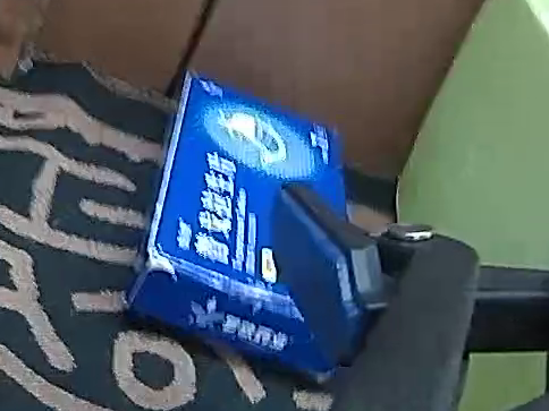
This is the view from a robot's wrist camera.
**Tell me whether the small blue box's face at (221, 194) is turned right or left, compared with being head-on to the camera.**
right

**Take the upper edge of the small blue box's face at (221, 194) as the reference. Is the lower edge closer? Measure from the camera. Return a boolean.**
true

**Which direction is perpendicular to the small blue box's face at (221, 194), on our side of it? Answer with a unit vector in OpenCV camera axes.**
(0.44, -0.72, -0.53)

